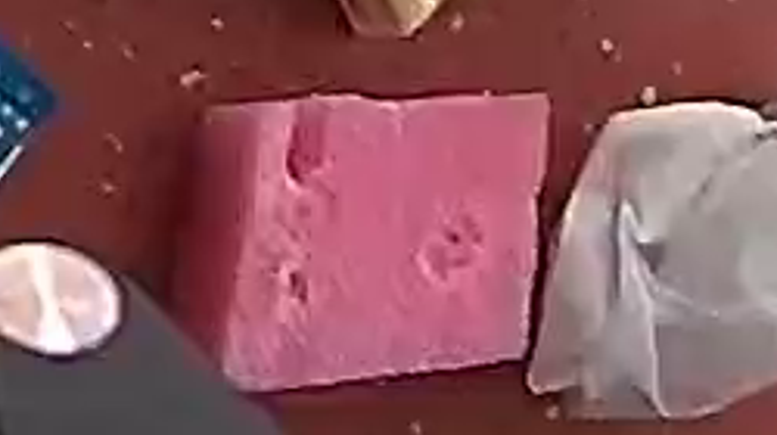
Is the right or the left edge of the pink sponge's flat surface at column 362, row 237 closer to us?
left
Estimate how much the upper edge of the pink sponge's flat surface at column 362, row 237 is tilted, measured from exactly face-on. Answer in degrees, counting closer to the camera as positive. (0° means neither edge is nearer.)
6
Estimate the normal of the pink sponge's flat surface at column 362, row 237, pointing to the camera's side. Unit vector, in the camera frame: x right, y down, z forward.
(0.60, 0.08, -0.79)
